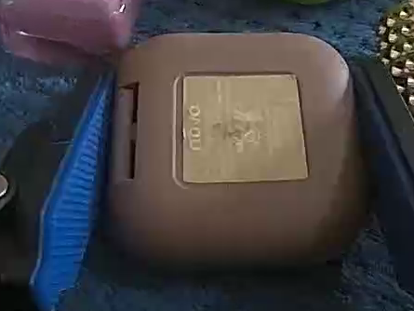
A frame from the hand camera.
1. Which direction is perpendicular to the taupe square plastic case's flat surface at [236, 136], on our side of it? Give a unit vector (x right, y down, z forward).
[0.03, -0.33, -0.94]
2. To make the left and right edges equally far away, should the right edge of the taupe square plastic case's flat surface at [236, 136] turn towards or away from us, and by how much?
Turn it towards us by 4°.
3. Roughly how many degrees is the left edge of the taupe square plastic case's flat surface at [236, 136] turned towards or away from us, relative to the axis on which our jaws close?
Towards by 3°.
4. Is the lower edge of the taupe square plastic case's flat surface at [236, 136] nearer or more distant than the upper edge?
Nearer.
